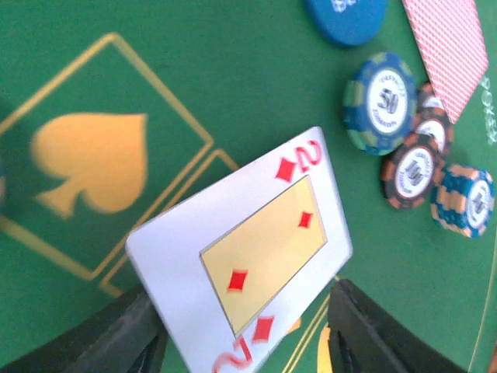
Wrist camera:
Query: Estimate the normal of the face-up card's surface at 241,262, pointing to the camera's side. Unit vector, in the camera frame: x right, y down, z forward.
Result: [0.61, 0.00, -0.79]
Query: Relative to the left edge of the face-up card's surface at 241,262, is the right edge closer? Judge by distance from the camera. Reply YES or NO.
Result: NO
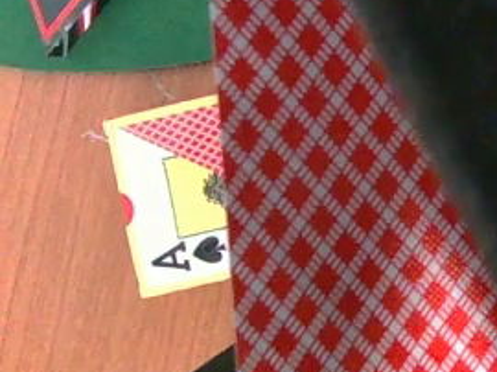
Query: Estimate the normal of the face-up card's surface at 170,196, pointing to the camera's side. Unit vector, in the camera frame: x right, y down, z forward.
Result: [-0.46, 0.10, -0.88]
